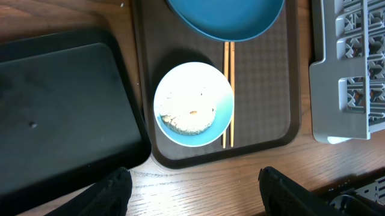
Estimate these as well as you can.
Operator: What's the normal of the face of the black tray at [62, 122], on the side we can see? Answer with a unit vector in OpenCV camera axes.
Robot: [0.32, 0.07, -0.95]
